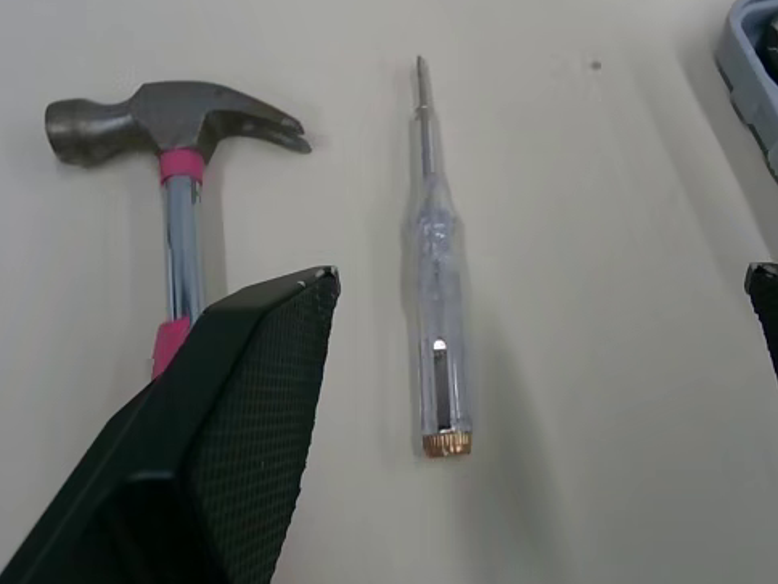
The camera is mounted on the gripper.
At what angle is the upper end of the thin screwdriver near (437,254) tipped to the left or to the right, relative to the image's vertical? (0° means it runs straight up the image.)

3 degrees to the left.

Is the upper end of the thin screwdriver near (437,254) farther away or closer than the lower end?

Farther away.

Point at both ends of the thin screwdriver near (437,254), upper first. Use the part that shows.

(425,56) and (449,455)

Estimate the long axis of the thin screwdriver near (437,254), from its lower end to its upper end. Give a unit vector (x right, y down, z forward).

(-0.03, -0.95, 0.30)

